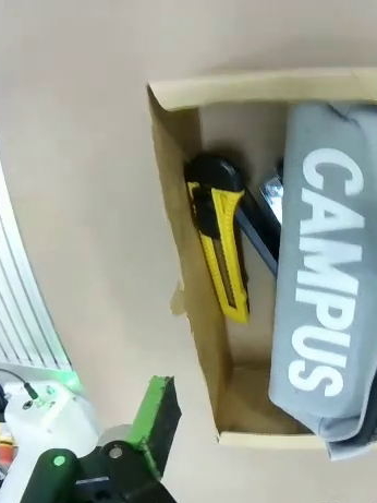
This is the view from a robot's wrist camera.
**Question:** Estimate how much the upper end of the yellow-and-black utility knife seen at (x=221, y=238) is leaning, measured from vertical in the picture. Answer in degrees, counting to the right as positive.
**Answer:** -10

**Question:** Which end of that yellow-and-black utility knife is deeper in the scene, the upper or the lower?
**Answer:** the lower end

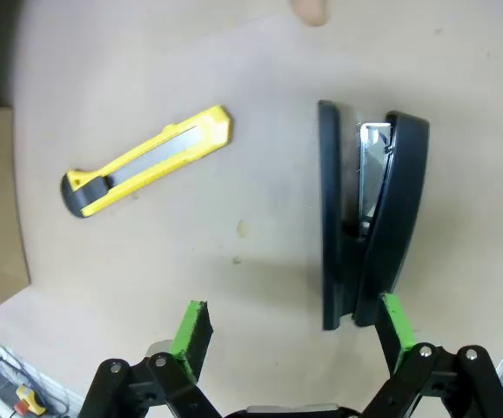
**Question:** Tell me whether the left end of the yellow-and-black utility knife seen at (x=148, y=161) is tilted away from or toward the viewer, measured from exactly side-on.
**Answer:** away from the viewer

